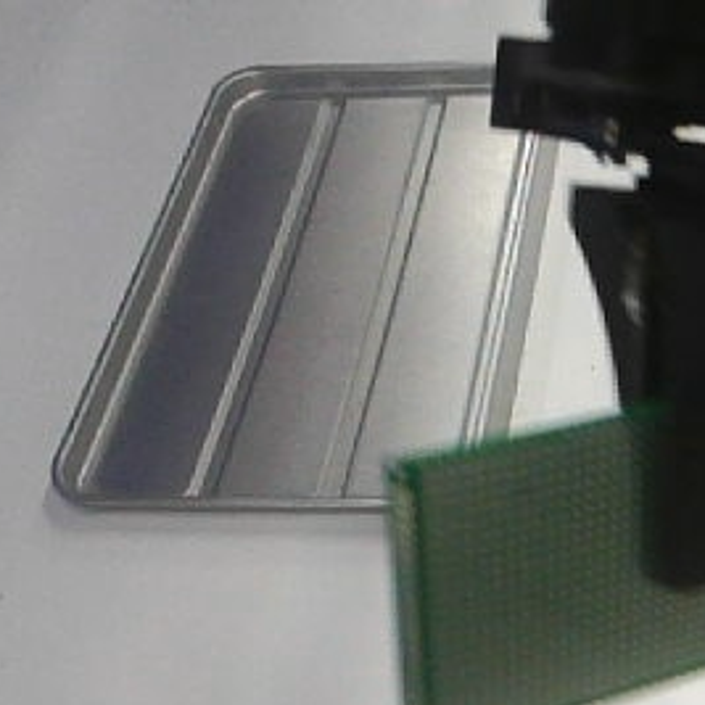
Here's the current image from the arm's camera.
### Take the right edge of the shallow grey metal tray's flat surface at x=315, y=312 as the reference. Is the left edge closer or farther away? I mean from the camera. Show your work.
Normal (right, down, forward): (-0.24, -0.70, -0.67)
Result: farther away

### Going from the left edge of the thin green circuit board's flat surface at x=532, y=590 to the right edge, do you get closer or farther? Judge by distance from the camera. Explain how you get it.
Normal (right, down, forward): (0.29, 0.32, -0.90)
Result: farther

